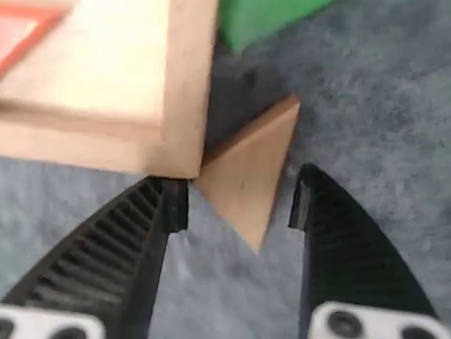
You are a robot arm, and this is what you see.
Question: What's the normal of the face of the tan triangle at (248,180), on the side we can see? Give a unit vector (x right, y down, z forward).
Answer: [-0.02, 0.53, -0.85]

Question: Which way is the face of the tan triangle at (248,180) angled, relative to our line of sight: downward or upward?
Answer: down

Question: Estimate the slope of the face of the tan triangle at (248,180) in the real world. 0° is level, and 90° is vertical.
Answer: 1°

